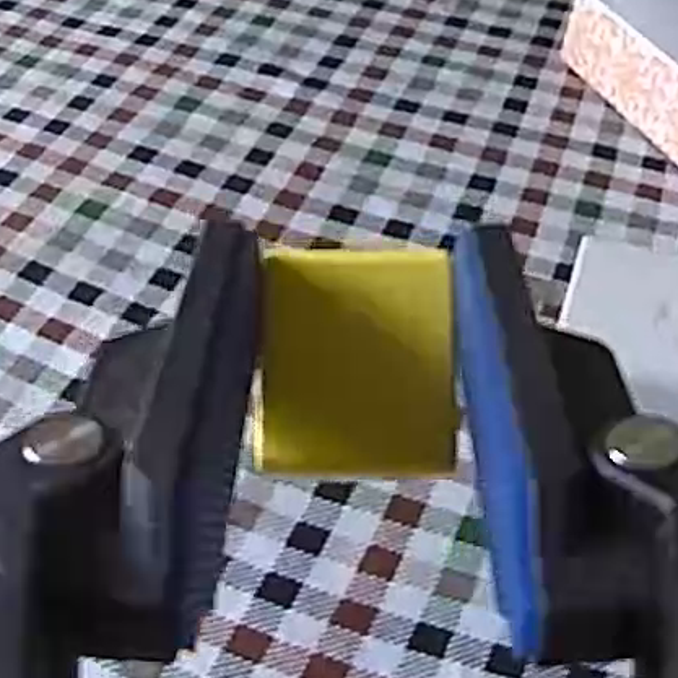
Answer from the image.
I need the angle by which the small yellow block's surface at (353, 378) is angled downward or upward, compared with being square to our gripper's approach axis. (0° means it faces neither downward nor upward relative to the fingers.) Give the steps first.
Normal (right, down, forward): x=-0.06, y=0.15, z=-0.99
Fingers: x=0.00, y=-0.57, z=0.82
Result: 26° up
